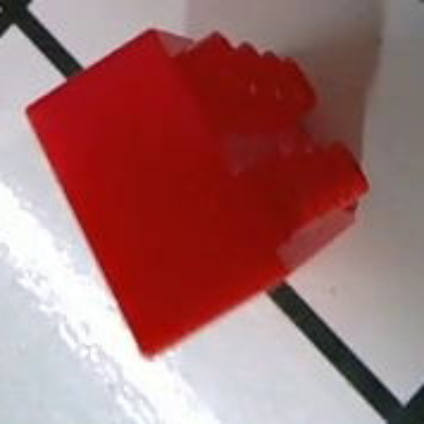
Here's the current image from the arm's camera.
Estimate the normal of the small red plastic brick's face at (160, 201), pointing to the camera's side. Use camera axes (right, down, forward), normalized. [-0.25, 0.08, -0.97]
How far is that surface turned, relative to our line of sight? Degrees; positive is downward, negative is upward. 4
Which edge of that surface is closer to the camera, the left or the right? The right edge.
